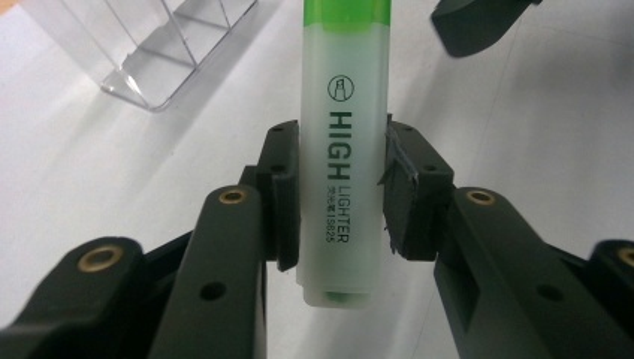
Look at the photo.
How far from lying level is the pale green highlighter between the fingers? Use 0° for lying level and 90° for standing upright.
35 degrees.
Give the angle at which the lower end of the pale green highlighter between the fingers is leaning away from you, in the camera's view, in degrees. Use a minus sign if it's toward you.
5
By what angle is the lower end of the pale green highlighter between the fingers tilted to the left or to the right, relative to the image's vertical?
2 degrees left.
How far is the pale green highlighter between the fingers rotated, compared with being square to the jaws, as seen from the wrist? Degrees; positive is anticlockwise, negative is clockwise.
-2
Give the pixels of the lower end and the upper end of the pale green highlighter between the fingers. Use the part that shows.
column 339, row 307 and column 350, row 0
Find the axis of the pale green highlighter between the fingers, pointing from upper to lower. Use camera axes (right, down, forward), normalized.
[-0.03, 0.99, 0.14]
